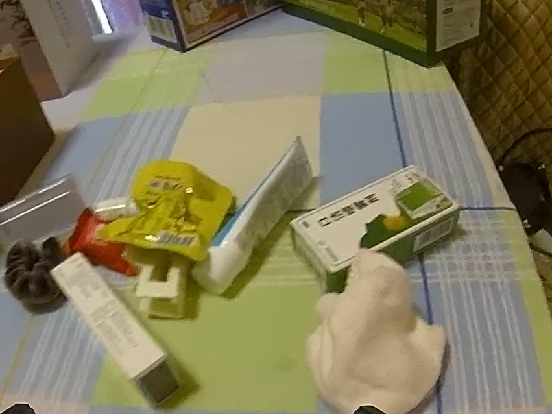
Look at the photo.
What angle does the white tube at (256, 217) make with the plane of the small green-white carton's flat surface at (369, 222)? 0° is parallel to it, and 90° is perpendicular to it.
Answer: 0°
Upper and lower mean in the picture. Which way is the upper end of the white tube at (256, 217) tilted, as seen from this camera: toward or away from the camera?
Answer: away
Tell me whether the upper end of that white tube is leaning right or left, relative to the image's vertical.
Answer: right
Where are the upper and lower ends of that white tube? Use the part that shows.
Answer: (313, 148) and (200, 286)
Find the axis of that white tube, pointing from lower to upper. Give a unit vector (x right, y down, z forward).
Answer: x=0.52, y=-0.64, z=0.57
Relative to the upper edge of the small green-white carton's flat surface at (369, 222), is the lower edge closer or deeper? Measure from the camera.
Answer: closer
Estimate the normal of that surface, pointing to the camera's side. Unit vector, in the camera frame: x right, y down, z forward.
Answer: x=-0.12, y=-0.71, z=-0.70
